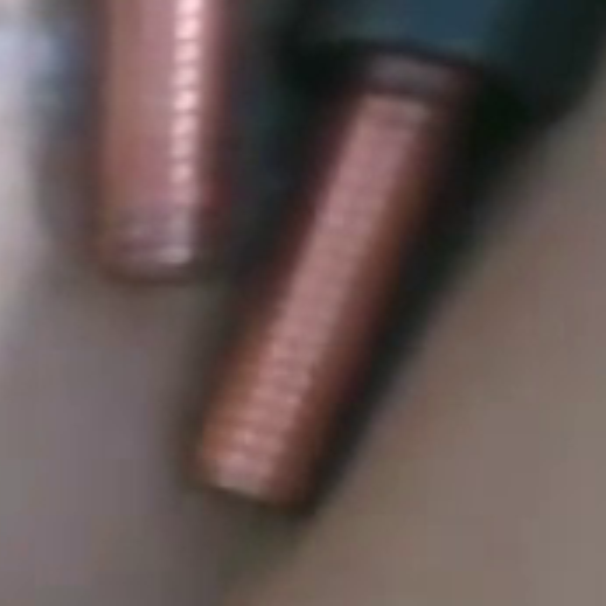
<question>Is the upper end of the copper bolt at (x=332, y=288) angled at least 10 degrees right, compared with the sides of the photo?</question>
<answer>Yes.</answer>
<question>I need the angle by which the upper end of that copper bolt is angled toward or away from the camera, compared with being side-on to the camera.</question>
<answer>7 degrees away.</answer>
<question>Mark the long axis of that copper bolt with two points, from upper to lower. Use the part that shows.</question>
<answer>(x=434, y=62) and (x=238, y=495)</answer>
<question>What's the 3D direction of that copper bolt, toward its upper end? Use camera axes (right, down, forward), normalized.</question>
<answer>(0.36, -0.93, 0.11)</answer>
